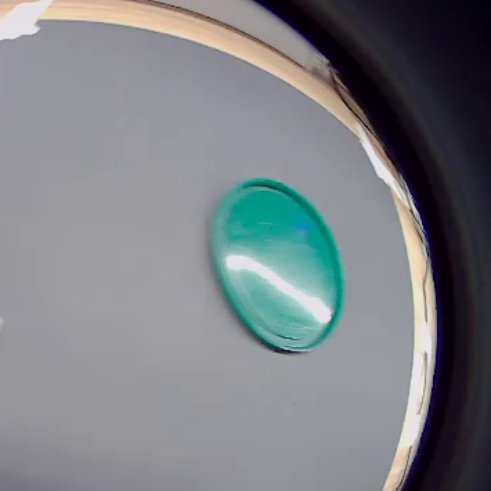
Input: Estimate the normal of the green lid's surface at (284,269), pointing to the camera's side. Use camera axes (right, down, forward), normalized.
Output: [0.36, -0.34, -0.87]
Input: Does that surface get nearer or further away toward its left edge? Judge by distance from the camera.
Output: Nearer.
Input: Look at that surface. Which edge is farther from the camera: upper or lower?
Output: Upper.
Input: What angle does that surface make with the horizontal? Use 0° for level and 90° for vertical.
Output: 1 degree.
